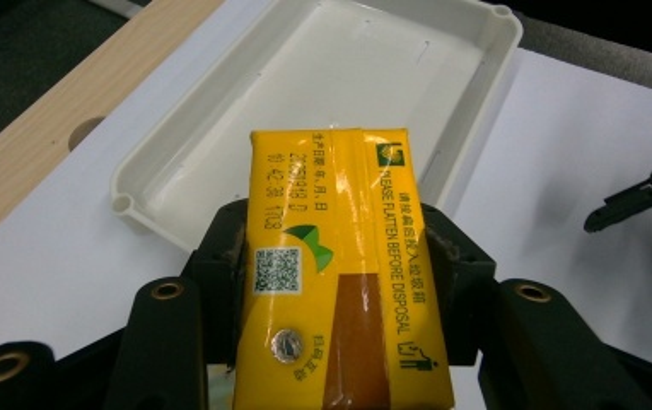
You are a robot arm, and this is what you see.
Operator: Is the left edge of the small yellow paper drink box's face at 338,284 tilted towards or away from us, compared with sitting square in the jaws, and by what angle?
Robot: Towards us by 1 degree.
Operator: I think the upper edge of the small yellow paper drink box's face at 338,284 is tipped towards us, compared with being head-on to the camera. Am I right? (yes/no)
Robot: No.
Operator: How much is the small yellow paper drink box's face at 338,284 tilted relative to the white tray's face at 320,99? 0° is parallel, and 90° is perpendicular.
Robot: 2 degrees.
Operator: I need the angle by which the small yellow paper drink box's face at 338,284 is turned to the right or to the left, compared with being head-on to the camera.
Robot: To the right by 7 degrees.
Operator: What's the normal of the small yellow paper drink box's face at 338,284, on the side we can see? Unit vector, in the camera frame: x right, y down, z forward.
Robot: [0.09, -0.43, -0.90]
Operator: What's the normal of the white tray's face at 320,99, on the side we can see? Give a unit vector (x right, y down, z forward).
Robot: [0.05, -0.42, -0.91]
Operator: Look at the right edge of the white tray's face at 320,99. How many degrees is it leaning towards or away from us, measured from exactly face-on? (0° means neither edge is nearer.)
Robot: Away from us by 2 degrees.
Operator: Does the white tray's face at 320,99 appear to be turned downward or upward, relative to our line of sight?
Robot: Upward.
